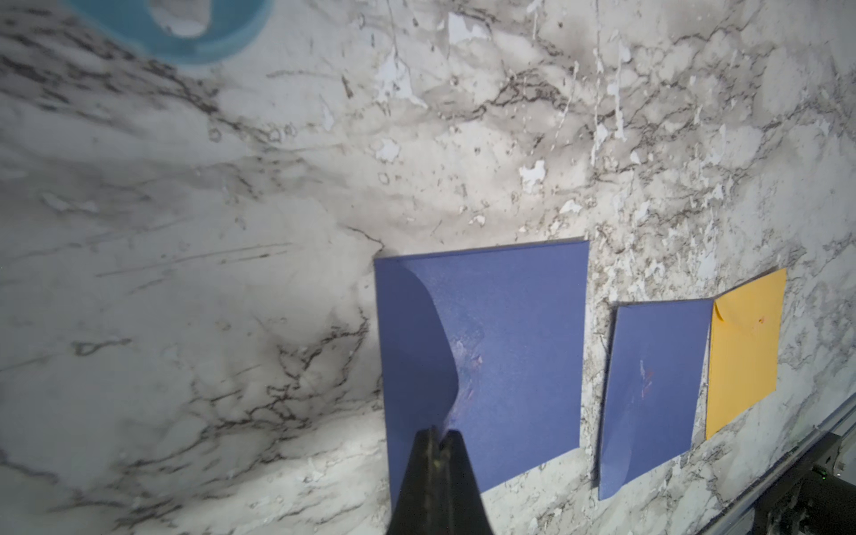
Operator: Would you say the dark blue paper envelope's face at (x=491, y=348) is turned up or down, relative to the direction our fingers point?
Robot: Up.
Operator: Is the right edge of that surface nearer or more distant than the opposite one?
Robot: More distant.
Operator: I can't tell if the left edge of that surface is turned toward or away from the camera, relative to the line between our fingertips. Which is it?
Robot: Toward.
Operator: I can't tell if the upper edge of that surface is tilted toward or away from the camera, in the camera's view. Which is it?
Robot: Toward.
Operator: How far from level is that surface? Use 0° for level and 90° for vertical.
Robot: 0 degrees.
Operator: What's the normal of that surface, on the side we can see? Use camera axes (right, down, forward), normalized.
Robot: [0.40, 0.11, -0.91]
